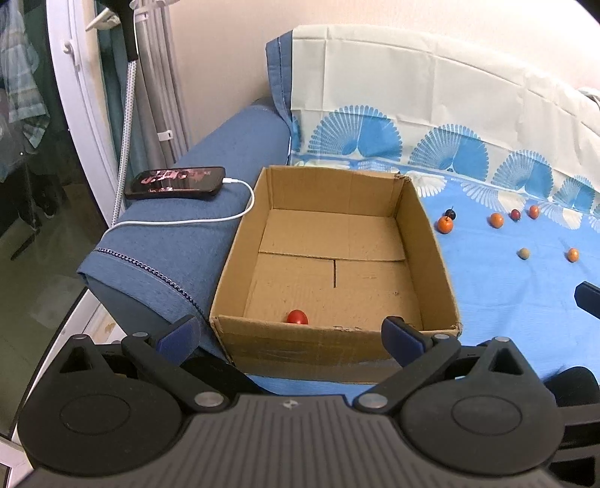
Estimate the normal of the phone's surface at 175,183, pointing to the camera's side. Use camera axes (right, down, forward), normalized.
x=0.05, y=-0.72, z=-0.70
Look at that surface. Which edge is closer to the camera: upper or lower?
lower
